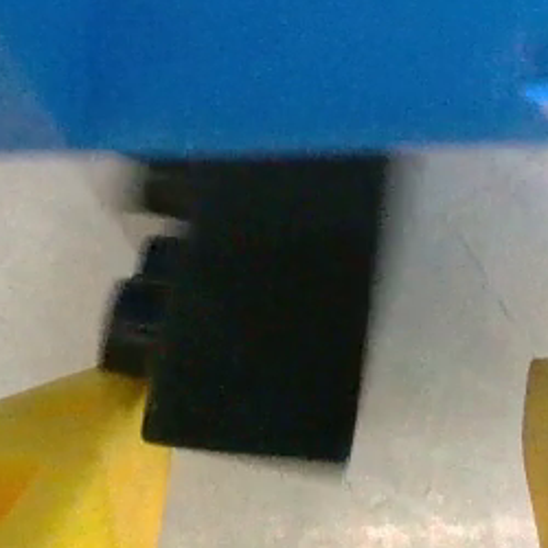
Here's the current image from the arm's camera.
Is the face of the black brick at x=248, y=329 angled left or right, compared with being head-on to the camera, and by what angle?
left by 5°
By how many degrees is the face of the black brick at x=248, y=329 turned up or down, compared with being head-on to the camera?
down by 5°
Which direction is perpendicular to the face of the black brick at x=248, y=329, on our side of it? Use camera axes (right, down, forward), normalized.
x=-0.05, y=0.03, z=-1.00
